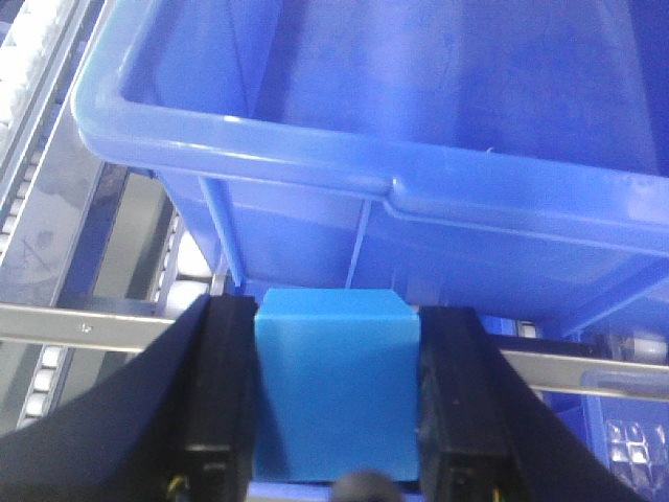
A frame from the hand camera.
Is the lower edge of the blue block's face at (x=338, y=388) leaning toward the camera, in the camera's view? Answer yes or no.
No

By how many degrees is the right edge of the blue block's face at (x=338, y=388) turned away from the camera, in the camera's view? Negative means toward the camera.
6

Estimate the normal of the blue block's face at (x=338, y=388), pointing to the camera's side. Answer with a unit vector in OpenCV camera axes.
x=0.08, y=0.24, z=-0.97

